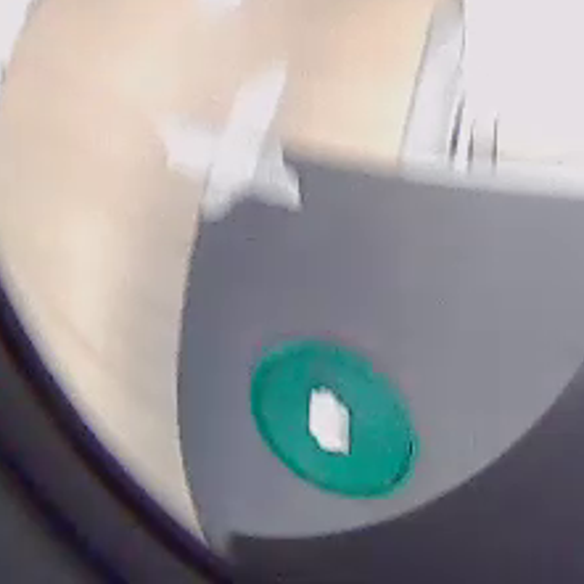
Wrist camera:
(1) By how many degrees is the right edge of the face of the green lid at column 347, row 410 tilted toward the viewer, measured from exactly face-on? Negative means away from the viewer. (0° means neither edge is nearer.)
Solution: 18
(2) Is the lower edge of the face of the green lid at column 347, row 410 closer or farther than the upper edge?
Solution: Closer.
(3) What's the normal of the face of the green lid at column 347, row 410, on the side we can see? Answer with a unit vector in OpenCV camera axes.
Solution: [-0.34, -0.37, -0.87]
